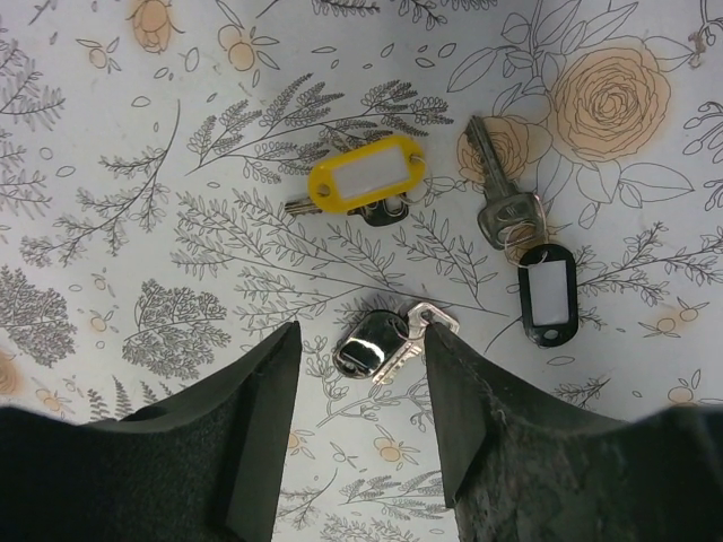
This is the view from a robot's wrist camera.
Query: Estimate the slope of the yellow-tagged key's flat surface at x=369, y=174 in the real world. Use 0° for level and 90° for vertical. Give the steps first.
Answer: Normal (right, down, forward): (-0.20, 0.39, -0.90)
Up: (-0.20, 0.38, -0.90)
Result: 0°
